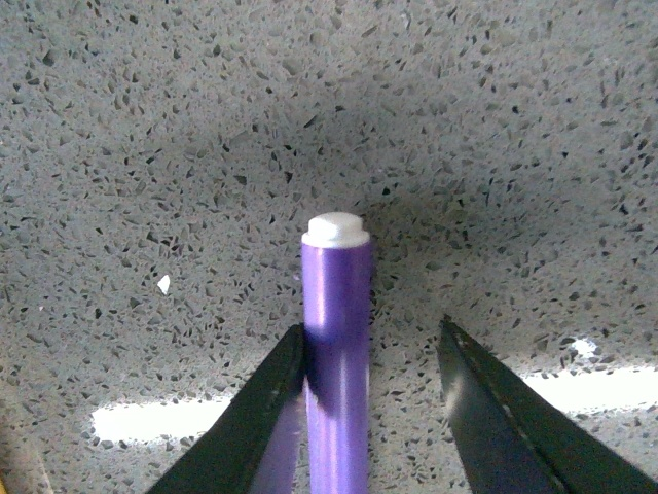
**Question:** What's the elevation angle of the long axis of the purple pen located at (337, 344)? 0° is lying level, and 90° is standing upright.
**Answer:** 5°

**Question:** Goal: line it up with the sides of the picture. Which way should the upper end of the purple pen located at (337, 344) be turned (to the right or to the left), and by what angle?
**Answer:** 0°

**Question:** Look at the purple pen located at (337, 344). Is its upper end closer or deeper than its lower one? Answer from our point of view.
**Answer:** closer

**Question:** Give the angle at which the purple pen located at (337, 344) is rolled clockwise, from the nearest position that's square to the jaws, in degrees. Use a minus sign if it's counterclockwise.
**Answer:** -2

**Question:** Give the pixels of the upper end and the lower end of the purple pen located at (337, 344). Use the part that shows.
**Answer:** (337, 212) and (336, 493)

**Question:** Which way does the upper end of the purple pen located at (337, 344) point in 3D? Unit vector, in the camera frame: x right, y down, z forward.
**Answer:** (0.00, -0.96, -0.27)

